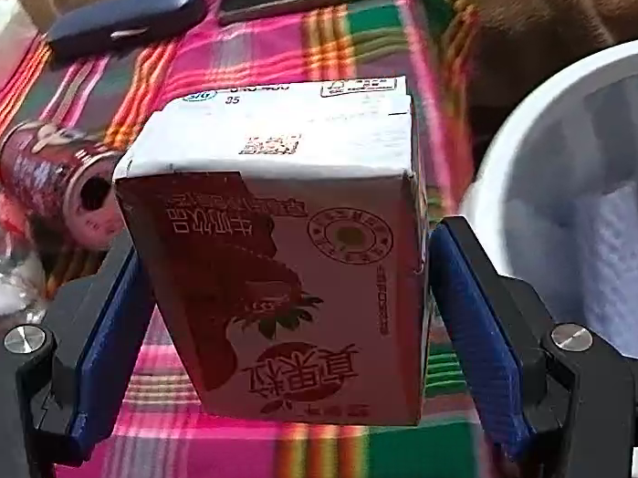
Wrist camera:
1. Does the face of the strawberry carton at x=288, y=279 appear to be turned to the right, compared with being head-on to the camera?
Nope.
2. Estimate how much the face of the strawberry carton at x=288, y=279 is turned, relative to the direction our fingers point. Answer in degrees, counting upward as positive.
-9
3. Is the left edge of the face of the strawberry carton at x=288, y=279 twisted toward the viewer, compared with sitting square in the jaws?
Nope.
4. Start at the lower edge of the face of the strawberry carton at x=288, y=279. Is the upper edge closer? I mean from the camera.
Yep.
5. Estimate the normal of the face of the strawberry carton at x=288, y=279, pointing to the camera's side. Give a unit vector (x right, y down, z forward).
x=-0.13, y=0.62, z=-0.77
